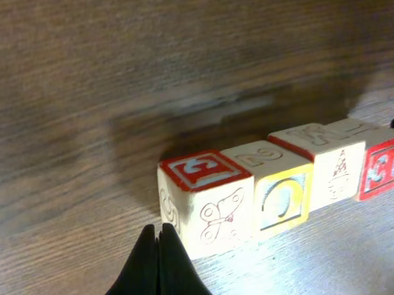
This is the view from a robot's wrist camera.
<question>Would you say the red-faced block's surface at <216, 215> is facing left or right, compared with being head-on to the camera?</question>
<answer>right</answer>
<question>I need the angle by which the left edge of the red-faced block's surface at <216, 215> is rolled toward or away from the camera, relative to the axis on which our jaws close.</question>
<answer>toward the camera by 19°</answer>
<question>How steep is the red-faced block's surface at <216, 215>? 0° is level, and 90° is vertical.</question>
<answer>2°</answer>
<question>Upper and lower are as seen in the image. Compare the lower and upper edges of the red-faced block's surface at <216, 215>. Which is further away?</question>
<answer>the lower edge</answer>
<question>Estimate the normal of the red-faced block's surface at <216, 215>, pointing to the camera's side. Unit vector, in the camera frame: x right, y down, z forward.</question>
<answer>[0.44, 0.34, -0.83]</answer>
